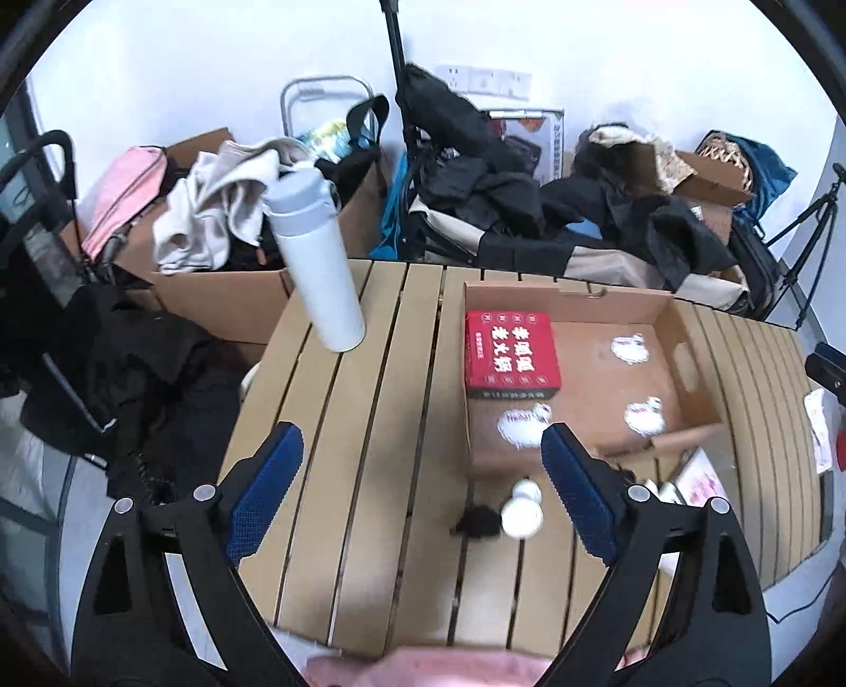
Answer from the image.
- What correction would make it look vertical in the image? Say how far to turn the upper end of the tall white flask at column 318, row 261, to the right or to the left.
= Turn it right by 16 degrees
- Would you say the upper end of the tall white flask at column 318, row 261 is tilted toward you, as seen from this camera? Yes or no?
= Yes
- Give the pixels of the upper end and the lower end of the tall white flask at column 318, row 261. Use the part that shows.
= column 294, row 171 and column 346, row 351
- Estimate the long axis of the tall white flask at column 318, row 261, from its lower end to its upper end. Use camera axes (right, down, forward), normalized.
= [0.00, -0.58, -0.82]
